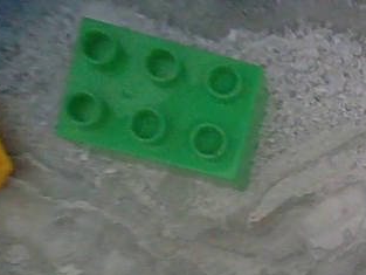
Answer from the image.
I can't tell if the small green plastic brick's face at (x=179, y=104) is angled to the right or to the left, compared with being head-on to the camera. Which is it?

left

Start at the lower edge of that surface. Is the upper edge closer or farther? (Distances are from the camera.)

farther

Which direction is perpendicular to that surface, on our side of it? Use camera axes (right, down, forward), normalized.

(-0.27, -0.24, -0.93)

